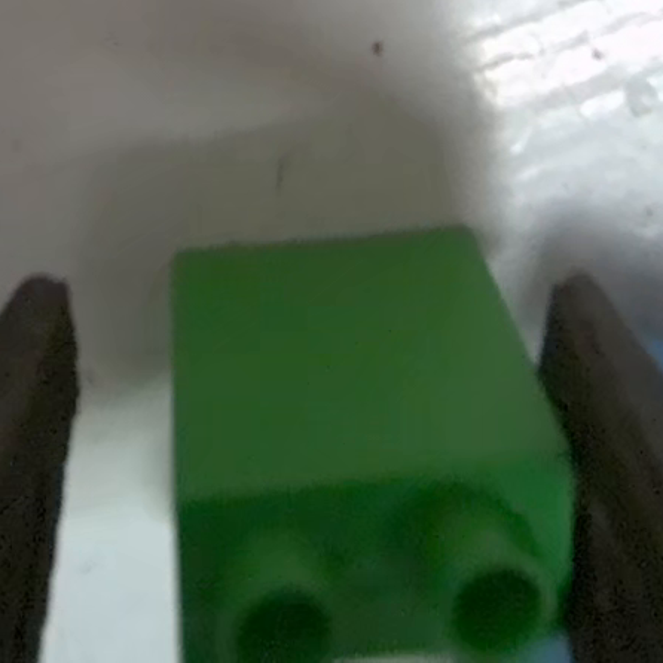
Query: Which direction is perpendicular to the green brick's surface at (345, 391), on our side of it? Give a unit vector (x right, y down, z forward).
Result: [0.01, -0.83, -0.56]
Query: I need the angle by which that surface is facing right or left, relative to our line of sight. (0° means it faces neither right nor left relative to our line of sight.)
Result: 1 deg right.
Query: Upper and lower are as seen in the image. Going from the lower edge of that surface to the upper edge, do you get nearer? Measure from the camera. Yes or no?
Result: No.
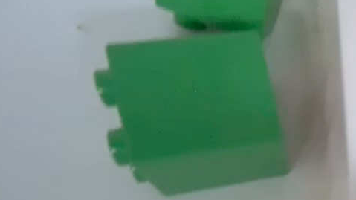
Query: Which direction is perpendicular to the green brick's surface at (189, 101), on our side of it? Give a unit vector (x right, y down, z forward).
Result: [-0.22, -0.37, -0.90]
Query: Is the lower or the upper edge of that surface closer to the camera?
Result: Lower.
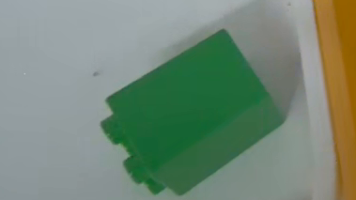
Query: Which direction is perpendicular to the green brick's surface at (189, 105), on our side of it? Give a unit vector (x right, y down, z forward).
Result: [-0.31, -0.30, -0.90]
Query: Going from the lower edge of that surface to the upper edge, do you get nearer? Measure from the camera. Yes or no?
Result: No.
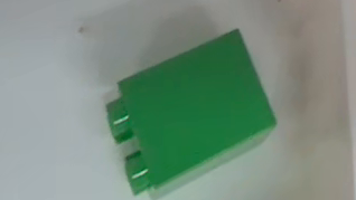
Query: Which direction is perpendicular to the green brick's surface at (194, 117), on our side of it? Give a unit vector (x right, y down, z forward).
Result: [0.00, -0.19, -0.98]
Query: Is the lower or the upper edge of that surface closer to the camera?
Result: Lower.
